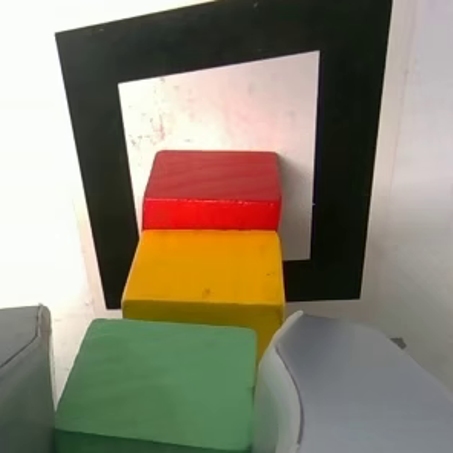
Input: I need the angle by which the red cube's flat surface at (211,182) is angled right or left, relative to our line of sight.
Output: Right by 5 degrees.
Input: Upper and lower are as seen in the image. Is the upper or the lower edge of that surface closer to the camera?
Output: The lower edge.
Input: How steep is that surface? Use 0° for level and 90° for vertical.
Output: 89 degrees.
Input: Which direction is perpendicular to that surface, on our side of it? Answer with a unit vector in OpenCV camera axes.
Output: x=0.06, y=-0.89, z=-0.45
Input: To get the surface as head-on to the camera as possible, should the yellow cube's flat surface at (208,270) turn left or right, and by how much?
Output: Turn it left by 3 degrees.
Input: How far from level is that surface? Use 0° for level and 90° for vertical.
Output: 87 degrees.
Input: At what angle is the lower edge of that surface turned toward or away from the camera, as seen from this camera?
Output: Toward the camera by 57 degrees.
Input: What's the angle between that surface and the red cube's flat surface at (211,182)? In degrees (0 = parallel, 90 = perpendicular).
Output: 2 degrees.
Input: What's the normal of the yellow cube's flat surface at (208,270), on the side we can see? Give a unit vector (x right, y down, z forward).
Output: x=0.03, y=-0.88, z=-0.48
